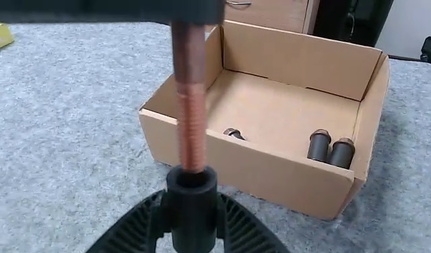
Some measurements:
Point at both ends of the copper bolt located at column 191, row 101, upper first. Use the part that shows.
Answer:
column 189, row 22 and column 193, row 172
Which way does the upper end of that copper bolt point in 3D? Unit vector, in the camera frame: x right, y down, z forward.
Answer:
(0.02, -0.86, -0.51)
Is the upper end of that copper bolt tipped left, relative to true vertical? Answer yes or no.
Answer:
no
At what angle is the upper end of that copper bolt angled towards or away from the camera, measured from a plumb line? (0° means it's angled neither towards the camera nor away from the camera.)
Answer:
away by 12°
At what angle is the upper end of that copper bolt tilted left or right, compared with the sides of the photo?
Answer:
left by 2°
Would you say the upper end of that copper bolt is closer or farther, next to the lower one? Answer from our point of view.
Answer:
closer
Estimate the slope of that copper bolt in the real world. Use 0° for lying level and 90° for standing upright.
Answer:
75°
